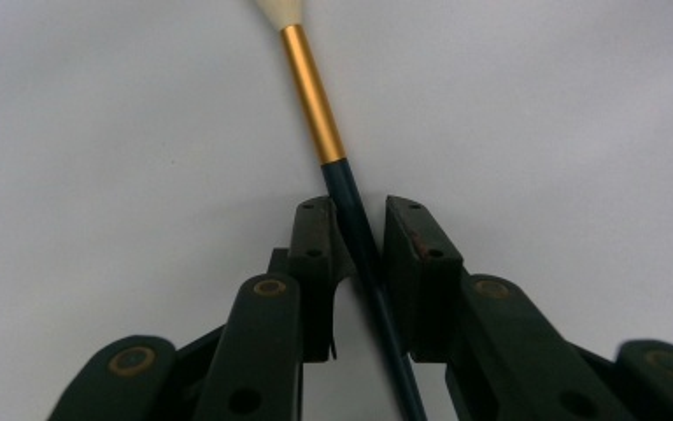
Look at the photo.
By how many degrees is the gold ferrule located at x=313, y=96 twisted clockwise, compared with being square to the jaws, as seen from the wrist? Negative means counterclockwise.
-19
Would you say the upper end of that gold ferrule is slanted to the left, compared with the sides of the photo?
yes
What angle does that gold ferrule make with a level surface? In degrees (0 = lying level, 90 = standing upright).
2 degrees
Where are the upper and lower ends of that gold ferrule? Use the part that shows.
x=290, y=25 and x=334, y=161
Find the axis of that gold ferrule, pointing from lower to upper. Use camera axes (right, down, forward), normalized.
x=-0.31, y=-0.95, z=-0.10
